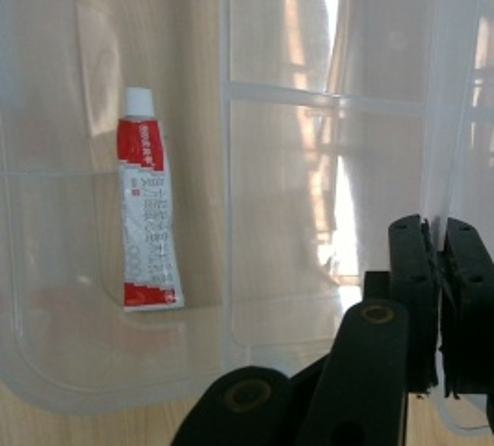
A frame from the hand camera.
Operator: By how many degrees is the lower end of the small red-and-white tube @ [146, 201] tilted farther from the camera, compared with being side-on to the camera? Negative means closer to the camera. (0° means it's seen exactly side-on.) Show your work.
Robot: Ends: lower [154, 310]; upper [139, 87]
Axis, upper to lower (right, down, forward): (0.03, 0.99, 0.15)
Result: 6
